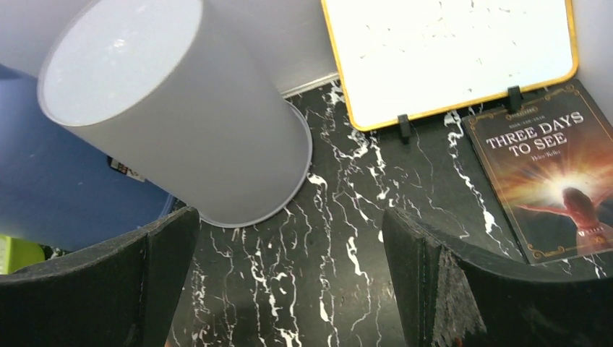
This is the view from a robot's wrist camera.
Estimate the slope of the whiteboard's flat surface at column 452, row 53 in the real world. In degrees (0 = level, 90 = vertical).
34 deg
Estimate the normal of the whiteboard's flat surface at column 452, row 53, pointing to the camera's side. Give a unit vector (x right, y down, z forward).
(-0.18, 0.18, -0.97)
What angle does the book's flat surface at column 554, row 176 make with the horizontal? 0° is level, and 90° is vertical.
4 deg
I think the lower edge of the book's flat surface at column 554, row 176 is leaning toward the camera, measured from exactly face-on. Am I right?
Yes
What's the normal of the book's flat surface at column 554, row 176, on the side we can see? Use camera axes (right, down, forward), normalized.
(-0.35, -0.36, -0.87)
